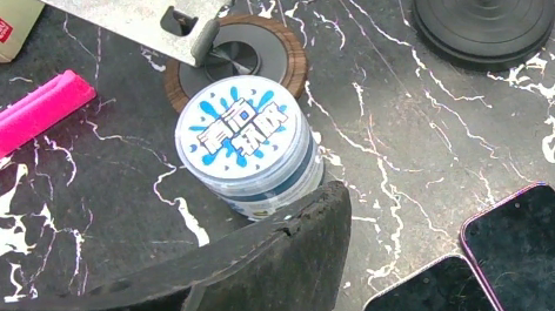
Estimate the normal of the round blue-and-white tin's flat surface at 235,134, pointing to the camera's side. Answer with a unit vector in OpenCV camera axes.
(-0.25, -0.37, -0.90)
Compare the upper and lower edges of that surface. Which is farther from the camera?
upper
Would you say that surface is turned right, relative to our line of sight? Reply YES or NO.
NO
